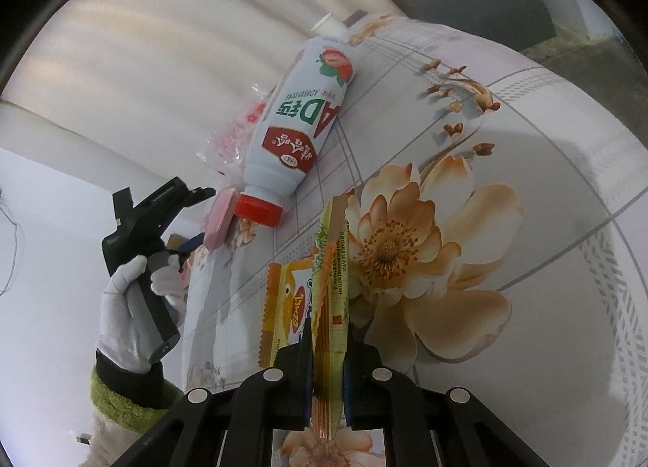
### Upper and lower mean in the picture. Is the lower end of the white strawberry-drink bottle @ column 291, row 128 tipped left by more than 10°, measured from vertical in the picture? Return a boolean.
true

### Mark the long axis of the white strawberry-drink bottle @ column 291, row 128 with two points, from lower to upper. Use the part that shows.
column 254, row 223 and column 338, row 39

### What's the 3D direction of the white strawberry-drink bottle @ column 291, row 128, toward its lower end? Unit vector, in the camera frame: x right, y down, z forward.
x=-0.35, y=0.94, z=0.04

